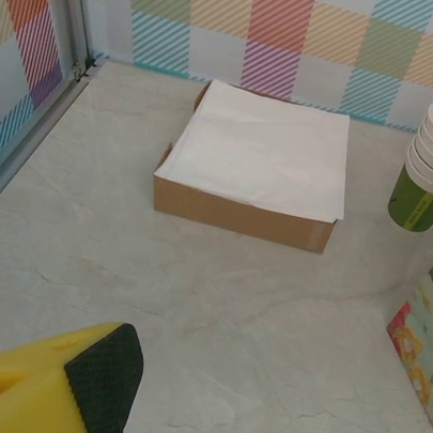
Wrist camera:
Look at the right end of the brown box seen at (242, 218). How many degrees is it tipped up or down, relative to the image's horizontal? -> Down by 16 degrees
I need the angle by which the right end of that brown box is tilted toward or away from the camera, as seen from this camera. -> Toward the camera by 3 degrees
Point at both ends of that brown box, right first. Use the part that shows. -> (329, 243) and (149, 192)
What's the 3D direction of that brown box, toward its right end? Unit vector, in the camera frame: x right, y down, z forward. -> [0.95, 0.28, -0.11]
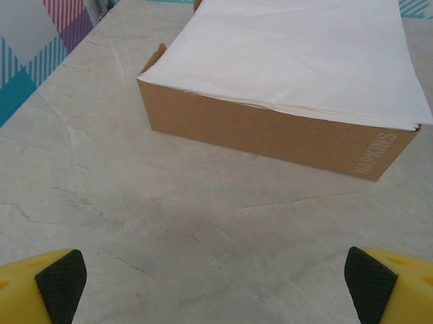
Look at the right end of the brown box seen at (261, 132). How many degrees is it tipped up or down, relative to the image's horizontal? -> Down by 13 degrees
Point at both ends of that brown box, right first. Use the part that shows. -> (407, 165) and (134, 104)
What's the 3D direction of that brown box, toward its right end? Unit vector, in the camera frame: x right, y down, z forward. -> [0.95, 0.24, -0.18]
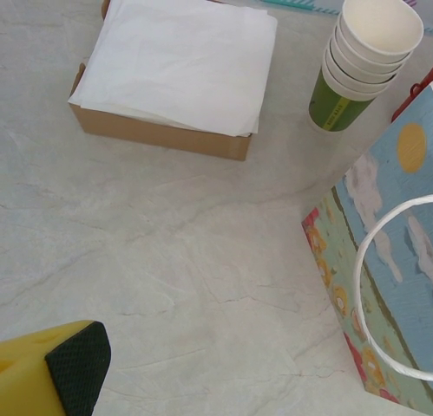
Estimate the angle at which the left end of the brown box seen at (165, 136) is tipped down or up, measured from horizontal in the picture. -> Up by 10 degrees
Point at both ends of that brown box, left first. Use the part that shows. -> (68, 118) and (248, 151)
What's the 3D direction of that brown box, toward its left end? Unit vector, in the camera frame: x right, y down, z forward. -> [-0.99, -0.16, 0.04]
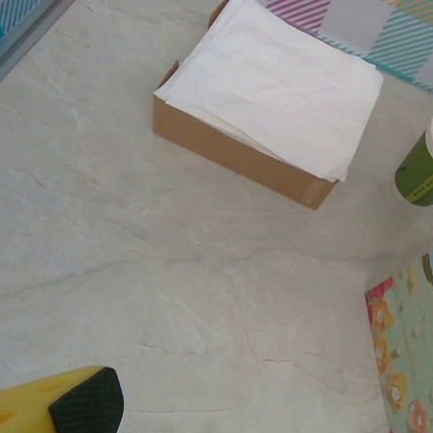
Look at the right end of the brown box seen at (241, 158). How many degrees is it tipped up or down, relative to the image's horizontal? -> Down by 26 degrees
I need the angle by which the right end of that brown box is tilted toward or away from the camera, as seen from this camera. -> Toward the camera by 6 degrees
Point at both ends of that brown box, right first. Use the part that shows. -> (326, 200) and (146, 113)
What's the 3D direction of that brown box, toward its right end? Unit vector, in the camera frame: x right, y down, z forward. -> [0.90, 0.42, -0.10]
